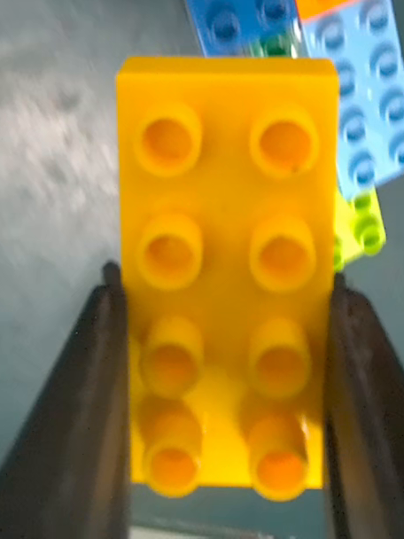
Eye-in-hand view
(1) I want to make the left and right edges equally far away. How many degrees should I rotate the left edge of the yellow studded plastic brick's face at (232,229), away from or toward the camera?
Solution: Turn it 1 degree toward the camera
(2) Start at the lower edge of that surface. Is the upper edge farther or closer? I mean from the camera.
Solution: Closer
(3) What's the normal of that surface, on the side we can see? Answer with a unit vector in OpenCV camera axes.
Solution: (-0.06, 0.50, -0.87)
